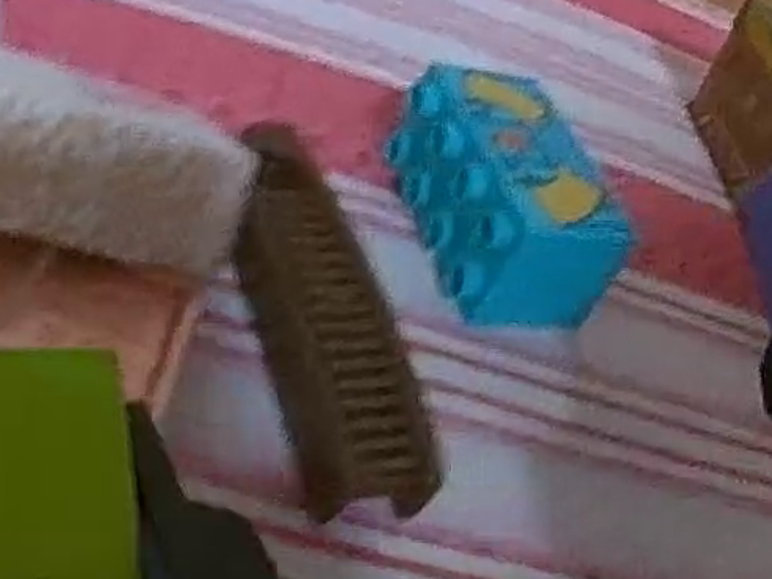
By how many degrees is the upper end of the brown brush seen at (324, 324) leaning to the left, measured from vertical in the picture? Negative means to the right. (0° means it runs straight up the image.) 17
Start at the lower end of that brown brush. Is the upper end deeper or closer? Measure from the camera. Deeper.
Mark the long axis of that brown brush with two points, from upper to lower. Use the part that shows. (256, 124) and (381, 527)
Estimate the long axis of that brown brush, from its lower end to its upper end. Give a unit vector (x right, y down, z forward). (-0.30, -0.76, 0.58)
